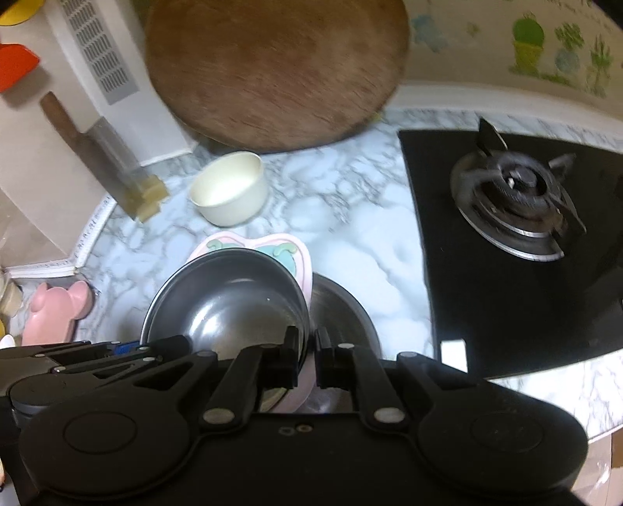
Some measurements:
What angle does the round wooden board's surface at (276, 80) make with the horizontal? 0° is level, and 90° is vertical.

86 degrees

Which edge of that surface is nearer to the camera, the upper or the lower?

upper

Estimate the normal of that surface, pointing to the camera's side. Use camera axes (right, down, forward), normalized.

(-0.01, 0.84, -0.55)

